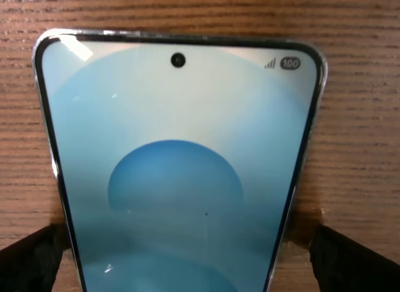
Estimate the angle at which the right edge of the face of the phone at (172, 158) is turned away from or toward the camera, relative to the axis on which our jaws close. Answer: 1 degree away from the camera
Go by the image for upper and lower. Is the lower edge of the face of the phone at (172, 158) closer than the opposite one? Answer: No
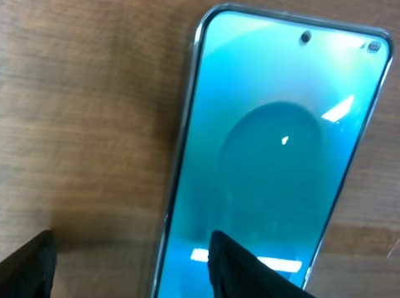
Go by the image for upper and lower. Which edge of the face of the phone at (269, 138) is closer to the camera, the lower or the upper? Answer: The upper edge
